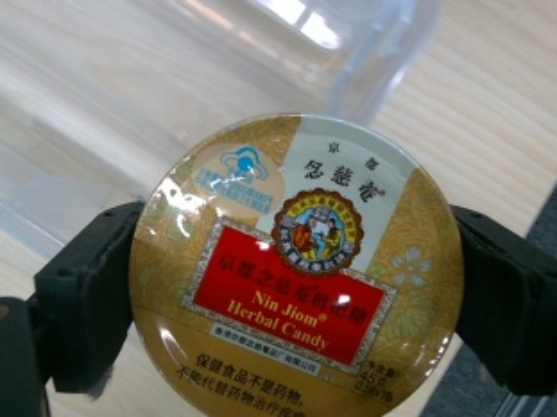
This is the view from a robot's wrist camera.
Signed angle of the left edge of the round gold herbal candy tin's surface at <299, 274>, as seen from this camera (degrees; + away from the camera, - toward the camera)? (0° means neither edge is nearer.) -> -7
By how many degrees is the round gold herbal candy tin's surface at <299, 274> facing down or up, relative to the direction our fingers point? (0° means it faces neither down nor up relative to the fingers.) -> Up by 14 deg.
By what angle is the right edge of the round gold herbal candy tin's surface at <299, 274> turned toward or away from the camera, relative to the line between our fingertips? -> 0 deg.
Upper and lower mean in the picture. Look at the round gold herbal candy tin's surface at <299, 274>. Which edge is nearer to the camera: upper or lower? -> The upper edge.
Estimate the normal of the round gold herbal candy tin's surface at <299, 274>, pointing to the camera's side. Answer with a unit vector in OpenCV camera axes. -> (0.06, 0.09, -0.99)
